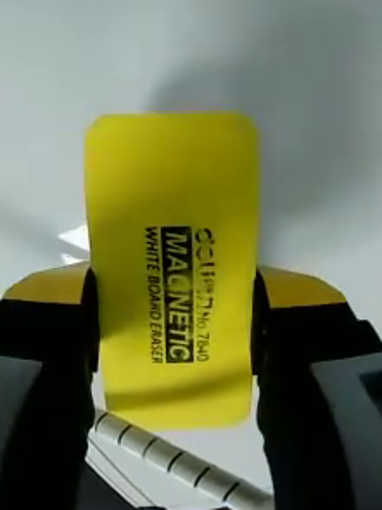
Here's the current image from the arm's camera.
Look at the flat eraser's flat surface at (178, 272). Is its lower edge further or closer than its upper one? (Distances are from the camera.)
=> further
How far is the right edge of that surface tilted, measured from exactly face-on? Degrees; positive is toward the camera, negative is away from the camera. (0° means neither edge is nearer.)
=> -1
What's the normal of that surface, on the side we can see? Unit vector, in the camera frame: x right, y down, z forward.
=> (0.05, 0.27, -0.96)
